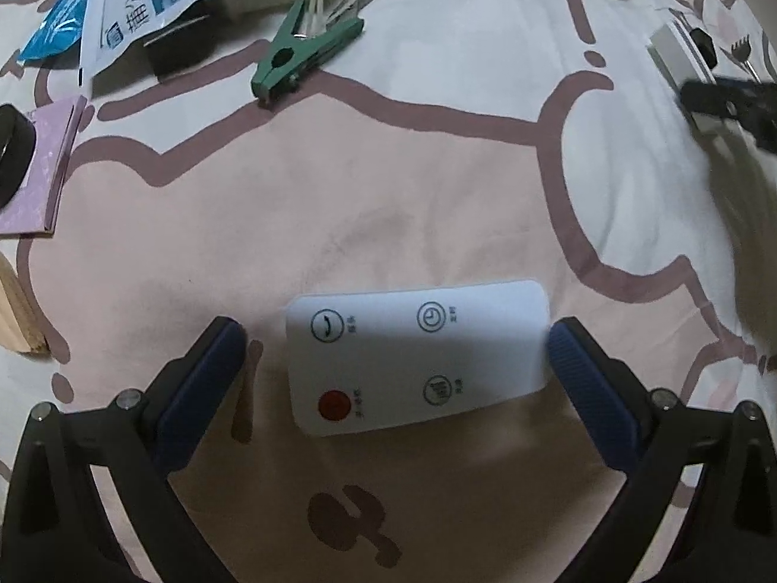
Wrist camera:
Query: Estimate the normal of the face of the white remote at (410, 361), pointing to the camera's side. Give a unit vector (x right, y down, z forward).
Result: [0.10, -0.05, -0.99]
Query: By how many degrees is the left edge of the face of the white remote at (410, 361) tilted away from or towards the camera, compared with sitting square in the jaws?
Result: Towards the camera by 5°
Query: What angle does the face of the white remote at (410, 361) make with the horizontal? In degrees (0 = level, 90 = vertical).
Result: 1°
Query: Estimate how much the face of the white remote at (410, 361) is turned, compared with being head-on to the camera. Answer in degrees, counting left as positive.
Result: -9
